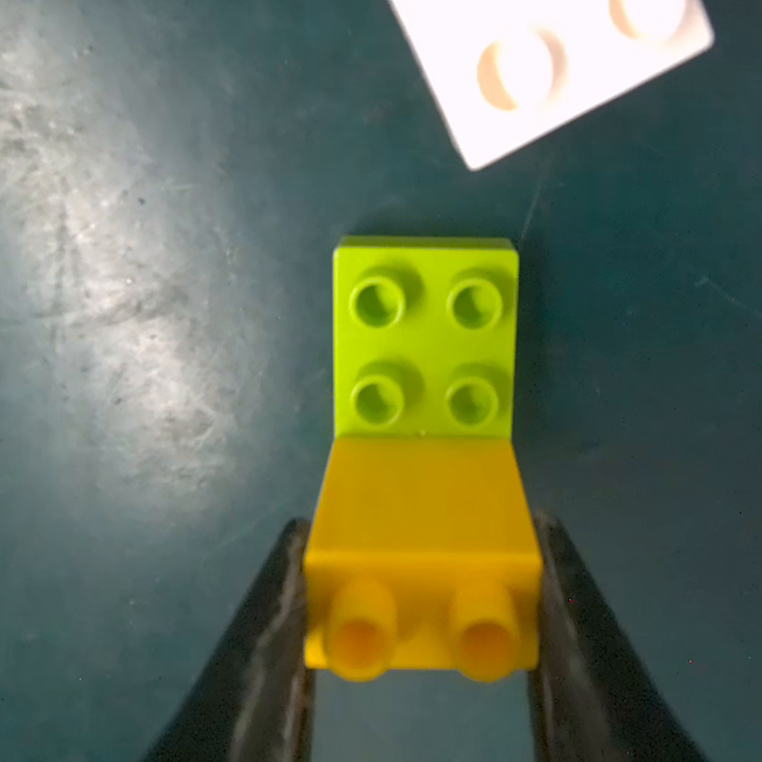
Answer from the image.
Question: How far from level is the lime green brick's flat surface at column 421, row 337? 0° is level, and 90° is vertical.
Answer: 4°

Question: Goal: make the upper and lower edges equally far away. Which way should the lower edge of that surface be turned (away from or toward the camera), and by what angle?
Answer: Turn it 15° toward the camera

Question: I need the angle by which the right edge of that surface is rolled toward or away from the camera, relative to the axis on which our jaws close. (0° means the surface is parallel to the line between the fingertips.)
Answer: 1° away

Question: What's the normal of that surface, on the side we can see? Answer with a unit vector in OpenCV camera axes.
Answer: [-0.01, 0.32, -0.95]

